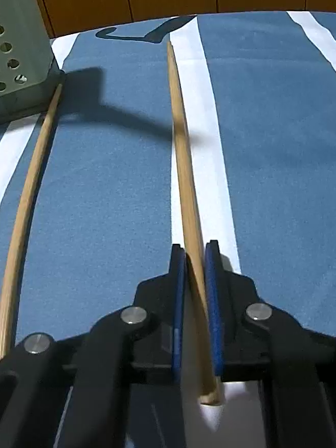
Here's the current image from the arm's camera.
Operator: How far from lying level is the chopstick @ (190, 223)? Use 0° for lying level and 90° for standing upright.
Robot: 2 degrees
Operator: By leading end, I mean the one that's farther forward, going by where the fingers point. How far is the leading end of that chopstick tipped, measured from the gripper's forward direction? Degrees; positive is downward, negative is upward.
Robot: -32
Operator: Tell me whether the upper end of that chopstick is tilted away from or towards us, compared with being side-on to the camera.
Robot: away
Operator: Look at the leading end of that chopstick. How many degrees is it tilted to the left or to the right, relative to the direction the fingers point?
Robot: 7 degrees left
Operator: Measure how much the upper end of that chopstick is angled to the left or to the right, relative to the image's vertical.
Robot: 6 degrees left
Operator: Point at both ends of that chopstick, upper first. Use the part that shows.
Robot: (171, 39) and (211, 404)
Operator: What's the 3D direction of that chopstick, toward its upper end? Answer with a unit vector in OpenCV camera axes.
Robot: (-0.05, -0.82, 0.57)
